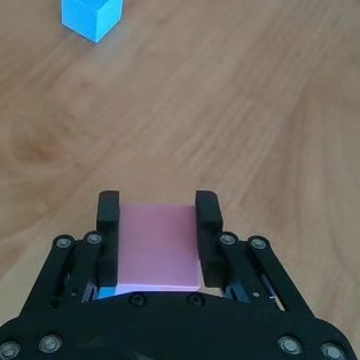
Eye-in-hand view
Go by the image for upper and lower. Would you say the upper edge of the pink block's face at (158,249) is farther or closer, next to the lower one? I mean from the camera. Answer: farther
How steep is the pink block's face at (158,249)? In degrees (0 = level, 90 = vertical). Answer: 20 degrees
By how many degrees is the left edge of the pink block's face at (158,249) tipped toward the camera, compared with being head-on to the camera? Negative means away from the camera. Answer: 2
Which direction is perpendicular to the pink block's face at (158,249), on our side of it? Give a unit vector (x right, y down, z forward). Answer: (0.05, -0.69, -0.72)
